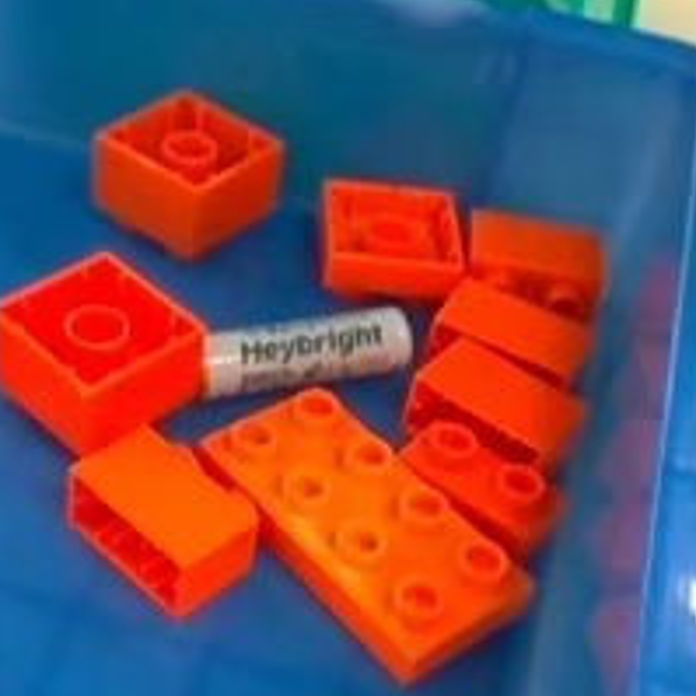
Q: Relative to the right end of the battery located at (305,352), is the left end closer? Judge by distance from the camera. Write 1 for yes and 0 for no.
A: 1
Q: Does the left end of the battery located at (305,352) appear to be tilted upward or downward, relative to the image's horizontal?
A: down
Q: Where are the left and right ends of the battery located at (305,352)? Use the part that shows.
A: (200,369) and (412,336)
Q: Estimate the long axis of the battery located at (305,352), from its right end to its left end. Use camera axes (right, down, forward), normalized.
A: x=-0.91, y=0.14, z=-0.39
